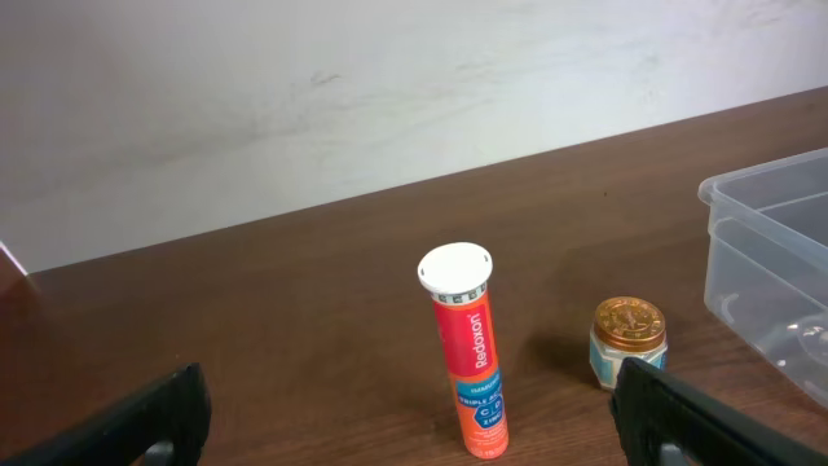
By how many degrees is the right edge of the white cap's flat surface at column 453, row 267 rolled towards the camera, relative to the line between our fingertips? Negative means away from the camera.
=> 12
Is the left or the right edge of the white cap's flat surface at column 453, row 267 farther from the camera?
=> left
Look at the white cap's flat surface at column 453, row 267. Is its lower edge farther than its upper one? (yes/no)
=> no
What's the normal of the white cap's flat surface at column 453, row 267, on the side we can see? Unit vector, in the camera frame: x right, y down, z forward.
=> x=-0.20, y=-0.80, z=-0.57
